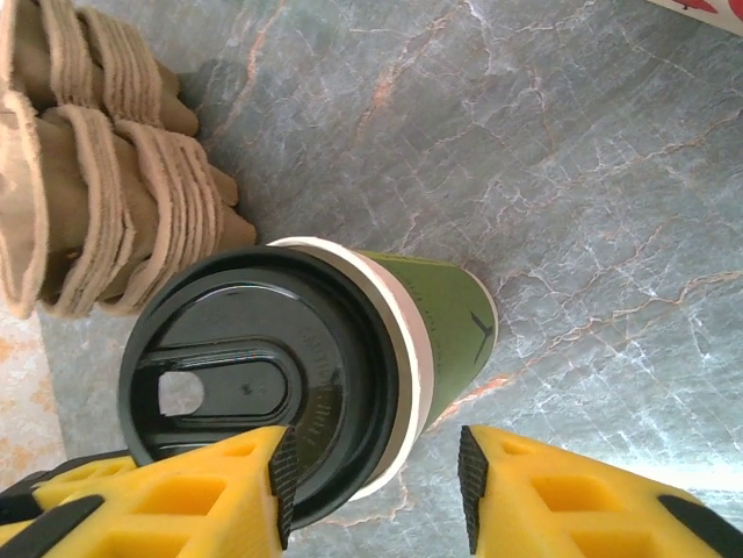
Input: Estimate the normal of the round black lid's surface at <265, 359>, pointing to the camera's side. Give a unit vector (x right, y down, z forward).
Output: [-0.32, 0.01, -0.95]
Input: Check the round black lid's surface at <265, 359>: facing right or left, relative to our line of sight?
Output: left
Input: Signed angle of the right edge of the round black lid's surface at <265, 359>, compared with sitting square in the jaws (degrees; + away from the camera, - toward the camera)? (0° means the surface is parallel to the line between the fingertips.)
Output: -18
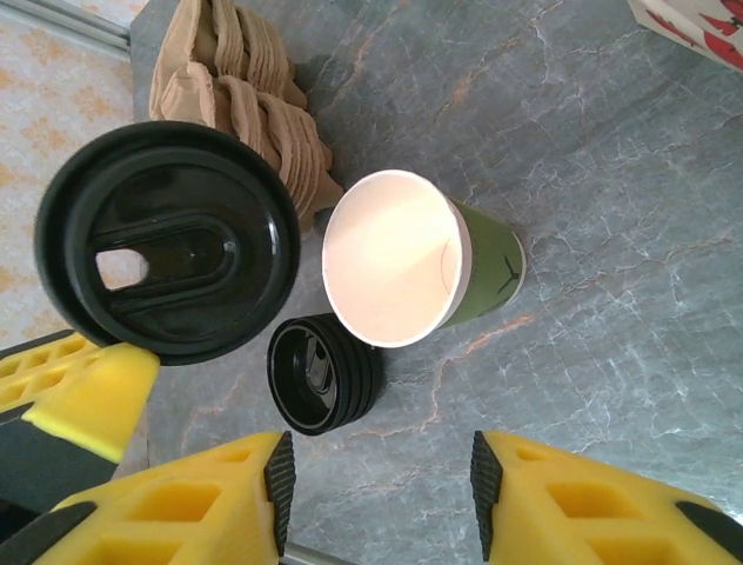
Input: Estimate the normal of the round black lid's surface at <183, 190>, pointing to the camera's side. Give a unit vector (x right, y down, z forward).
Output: [0.35, 0.21, -0.91]
